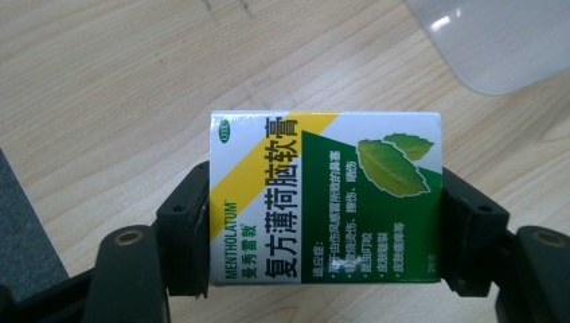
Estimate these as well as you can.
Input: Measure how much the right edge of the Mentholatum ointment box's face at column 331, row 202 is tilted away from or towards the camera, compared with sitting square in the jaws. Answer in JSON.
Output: {"direction": "towards", "degrees": 1}
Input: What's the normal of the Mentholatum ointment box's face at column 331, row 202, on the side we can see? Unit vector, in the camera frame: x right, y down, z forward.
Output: (-0.02, -0.03, -1.00)
